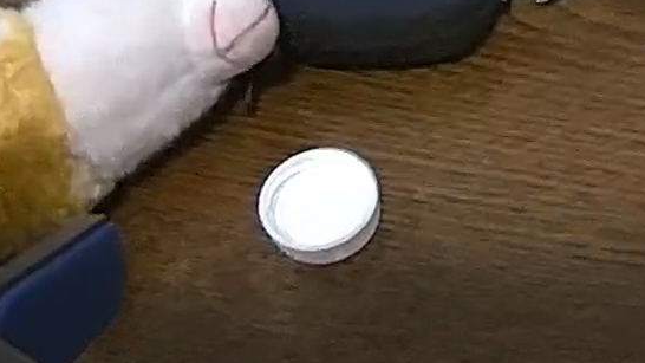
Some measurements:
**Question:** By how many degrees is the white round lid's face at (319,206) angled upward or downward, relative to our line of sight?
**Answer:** 30° up

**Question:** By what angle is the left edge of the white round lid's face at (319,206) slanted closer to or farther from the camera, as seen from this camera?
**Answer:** 17° farther

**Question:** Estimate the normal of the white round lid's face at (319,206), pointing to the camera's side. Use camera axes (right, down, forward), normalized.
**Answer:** (-0.25, -0.51, -0.82)

